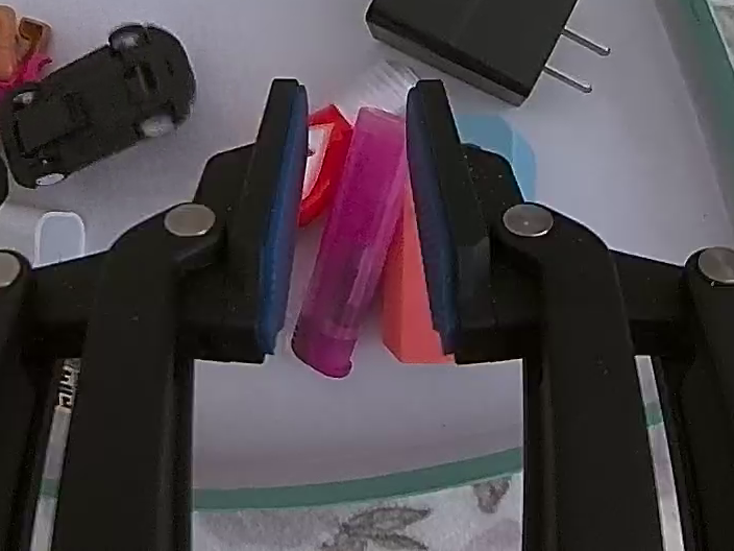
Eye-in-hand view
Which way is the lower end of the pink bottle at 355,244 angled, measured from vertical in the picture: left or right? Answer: left
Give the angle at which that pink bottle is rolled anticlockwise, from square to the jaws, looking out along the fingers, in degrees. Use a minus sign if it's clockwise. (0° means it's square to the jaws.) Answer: -16
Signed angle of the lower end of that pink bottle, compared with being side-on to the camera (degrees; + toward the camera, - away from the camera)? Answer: -19
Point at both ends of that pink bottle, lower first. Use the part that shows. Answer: 314,373 and 393,112
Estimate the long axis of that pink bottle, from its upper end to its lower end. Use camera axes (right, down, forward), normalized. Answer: [-0.27, 0.90, 0.35]
